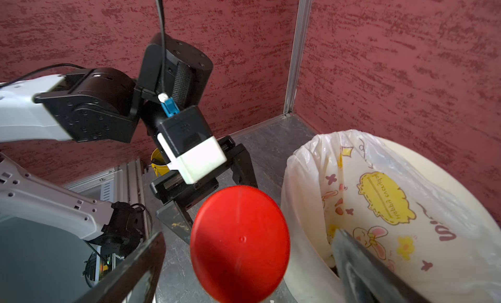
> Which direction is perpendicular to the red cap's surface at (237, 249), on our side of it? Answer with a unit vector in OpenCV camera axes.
x=0.10, y=-0.28, z=-0.95
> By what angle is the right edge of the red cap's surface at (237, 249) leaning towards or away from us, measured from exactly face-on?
away by 2°
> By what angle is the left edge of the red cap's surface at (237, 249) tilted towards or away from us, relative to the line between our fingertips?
towards by 5°
